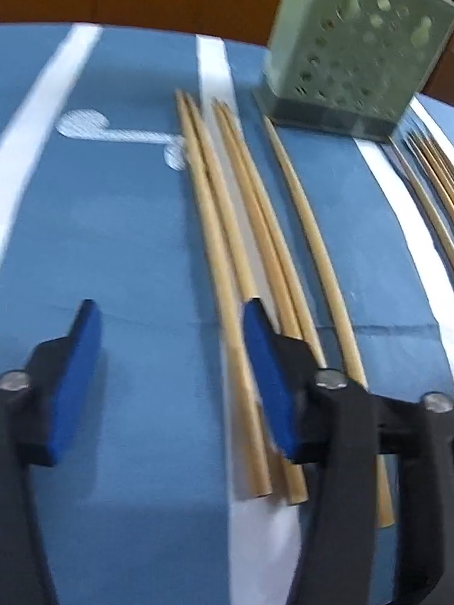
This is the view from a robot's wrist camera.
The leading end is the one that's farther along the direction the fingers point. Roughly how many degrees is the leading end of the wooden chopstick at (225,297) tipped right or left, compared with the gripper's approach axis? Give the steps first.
Ends: upper (180,96); lower (262,496)
Axis, lower to upper (right, down, forward): x=-0.18, y=-0.88, z=0.44
Fingers: x=-0.14, y=-0.47, z=0.87
Result: left by 7°
